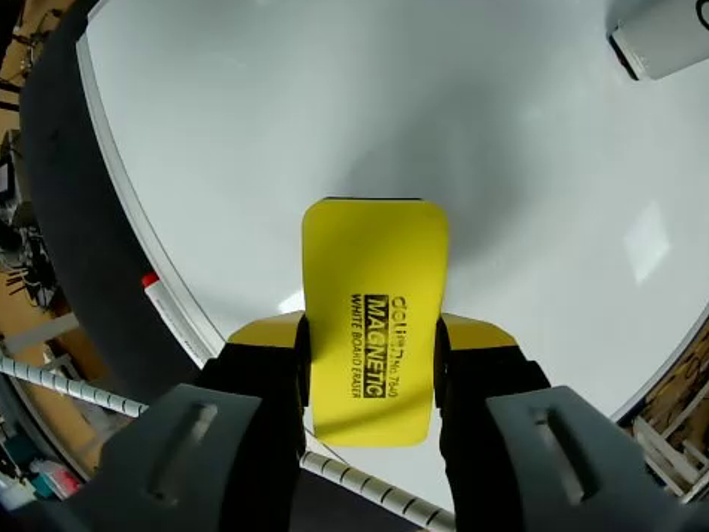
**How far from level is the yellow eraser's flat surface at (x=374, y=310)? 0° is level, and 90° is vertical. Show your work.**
Normal (right, down, forward): [-0.07, 0.22, -0.97]
Up: [-0.09, 0.25, -0.96]
Result: 2°

